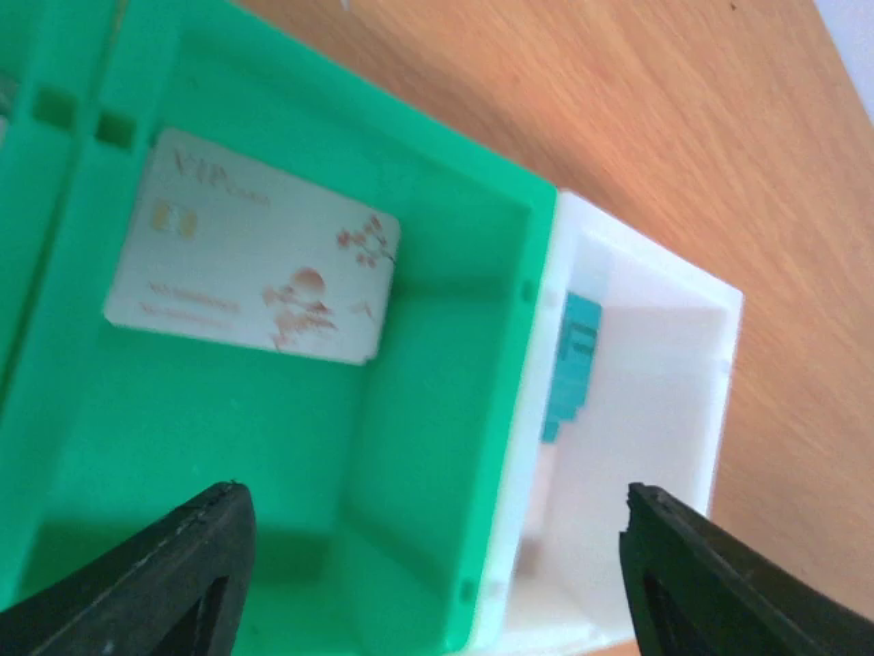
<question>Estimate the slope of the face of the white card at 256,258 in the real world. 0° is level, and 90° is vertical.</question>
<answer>2 deg</answer>
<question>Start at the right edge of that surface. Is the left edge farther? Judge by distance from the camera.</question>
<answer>no</answer>
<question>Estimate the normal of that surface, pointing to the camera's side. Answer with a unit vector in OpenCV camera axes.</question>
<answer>[0.55, 0.06, -0.83]</answer>
